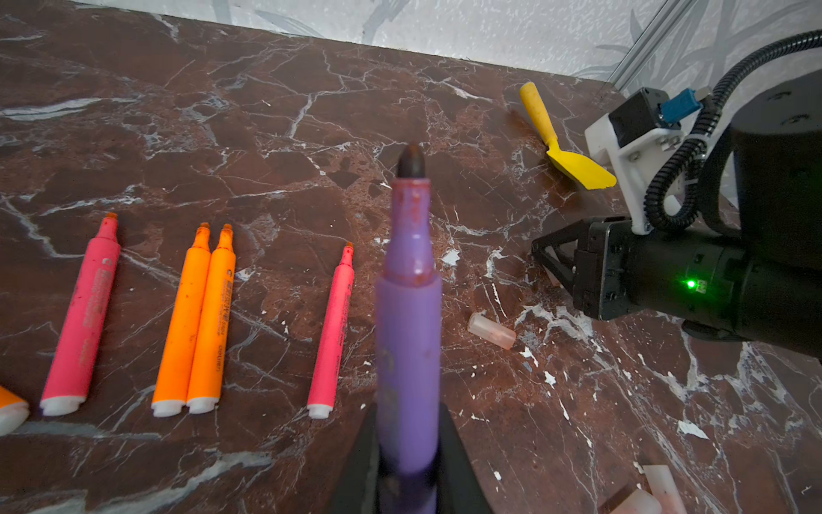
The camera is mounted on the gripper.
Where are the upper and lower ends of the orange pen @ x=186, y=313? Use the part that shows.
x=205, y=222 and x=164, y=416
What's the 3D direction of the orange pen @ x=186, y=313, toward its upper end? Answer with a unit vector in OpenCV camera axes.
x=-0.19, y=-0.84, z=0.51
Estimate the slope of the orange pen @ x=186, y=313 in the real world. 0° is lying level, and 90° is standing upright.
0 deg
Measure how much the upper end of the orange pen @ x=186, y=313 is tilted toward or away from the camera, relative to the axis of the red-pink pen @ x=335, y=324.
away by 6 deg
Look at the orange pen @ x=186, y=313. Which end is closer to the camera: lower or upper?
lower
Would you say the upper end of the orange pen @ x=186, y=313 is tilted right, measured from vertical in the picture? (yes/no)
yes
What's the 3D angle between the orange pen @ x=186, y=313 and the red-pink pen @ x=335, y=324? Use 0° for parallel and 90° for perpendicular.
13 deg
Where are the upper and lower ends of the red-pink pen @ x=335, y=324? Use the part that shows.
x=349, y=242 and x=318, y=419
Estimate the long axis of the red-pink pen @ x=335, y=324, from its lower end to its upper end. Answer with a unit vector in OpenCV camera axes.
x=0.03, y=-0.83, z=0.56
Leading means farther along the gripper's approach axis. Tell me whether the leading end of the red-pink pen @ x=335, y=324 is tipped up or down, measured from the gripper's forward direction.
up
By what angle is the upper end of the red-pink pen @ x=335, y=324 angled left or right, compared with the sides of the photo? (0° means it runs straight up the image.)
right by 10 deg
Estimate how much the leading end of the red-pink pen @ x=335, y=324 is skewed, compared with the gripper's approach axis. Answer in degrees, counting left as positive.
-3
